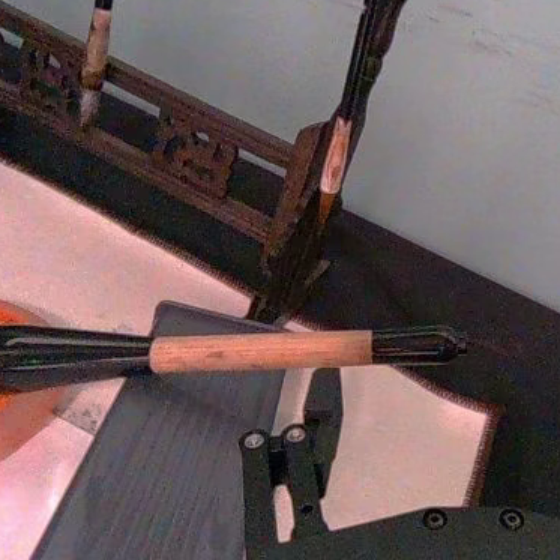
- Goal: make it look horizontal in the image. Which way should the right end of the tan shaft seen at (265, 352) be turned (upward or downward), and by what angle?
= Turn it downward by 2°.
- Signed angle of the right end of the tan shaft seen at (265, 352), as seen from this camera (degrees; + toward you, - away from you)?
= 20
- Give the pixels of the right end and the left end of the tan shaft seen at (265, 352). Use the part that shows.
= (371, 347) and (149, 357)
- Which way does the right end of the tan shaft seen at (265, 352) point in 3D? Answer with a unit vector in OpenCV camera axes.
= x=0.95, y=-0.04, z=-0.31
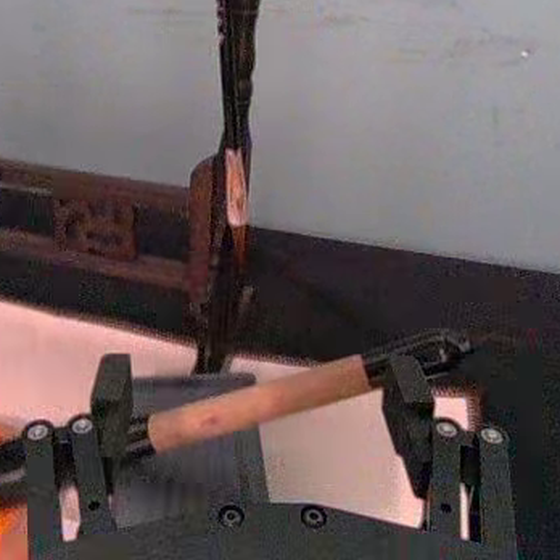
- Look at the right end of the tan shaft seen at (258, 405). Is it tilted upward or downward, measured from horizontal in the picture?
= Upward.
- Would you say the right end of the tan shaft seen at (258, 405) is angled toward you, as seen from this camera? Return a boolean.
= True
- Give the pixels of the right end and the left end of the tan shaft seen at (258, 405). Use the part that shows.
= (366, 373) and (148, 436)
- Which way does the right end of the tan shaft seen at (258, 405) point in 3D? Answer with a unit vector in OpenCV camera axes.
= x=0.94, y=-0.30, z=-0.14
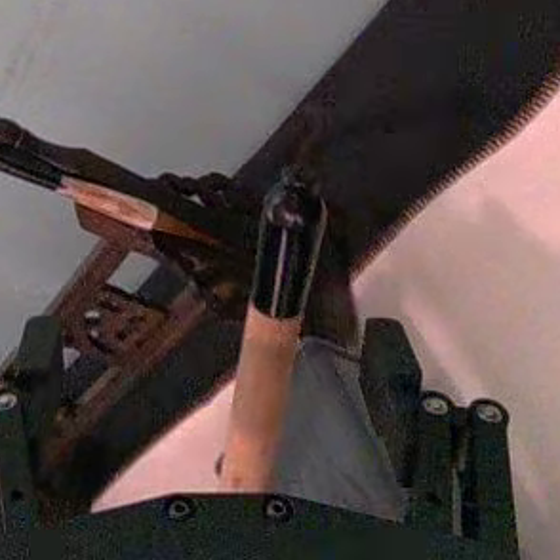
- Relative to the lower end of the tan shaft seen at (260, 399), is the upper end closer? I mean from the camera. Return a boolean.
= True
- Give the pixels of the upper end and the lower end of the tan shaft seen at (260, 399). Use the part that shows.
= (275, 312) and (244, 494)
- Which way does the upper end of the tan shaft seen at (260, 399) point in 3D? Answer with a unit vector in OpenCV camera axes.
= x=0.16, y=-0.84, z=-0.51
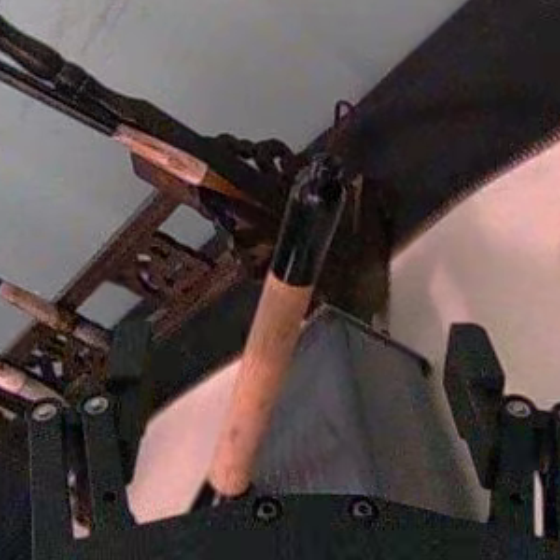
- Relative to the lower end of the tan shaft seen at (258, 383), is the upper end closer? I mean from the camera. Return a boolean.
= True
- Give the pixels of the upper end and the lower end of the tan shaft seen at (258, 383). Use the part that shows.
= (293, 280) and (221, 495)
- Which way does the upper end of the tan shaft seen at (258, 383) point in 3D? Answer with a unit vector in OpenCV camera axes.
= x=0.26, y=-0.79, z=-0.55
